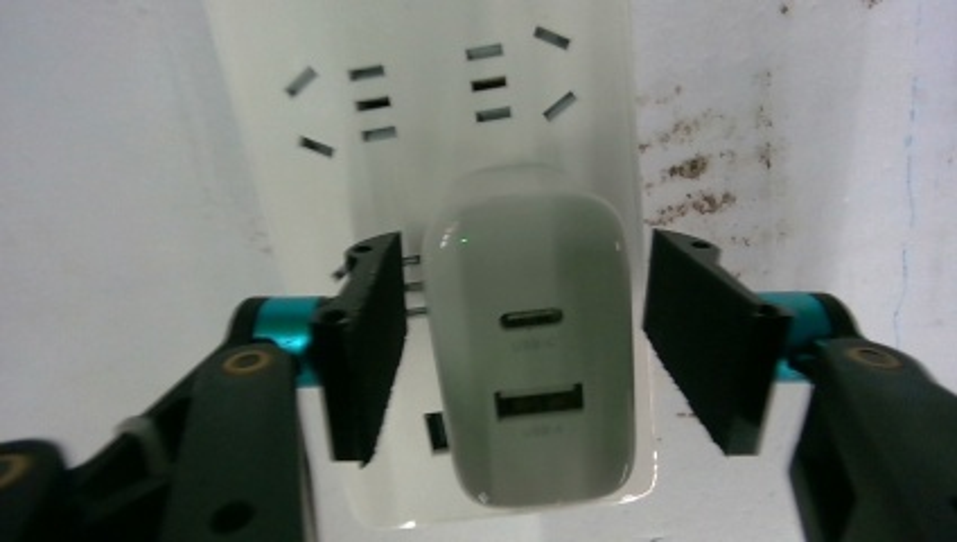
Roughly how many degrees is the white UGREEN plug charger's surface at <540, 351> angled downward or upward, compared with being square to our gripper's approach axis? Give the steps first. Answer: Normal (right, down, forward): [-0.03, 0.22, -0.98]
Fingers: [-0.01, -0.31, 0.95]
Result: Upward by 5 degrees.
